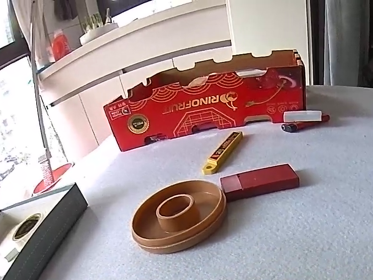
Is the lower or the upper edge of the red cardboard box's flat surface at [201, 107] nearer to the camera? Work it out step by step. Normal (right, down, forward): x=-0.22, y=0.42, z=-0.88
Result: The upper edge.
